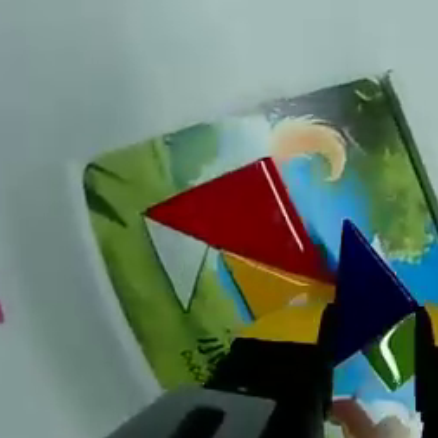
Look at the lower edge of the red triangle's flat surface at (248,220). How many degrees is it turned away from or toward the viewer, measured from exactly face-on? Toward the viewer by 1 deg
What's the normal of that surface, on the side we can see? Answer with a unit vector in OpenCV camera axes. [-0.04, -0.03, -1.00]
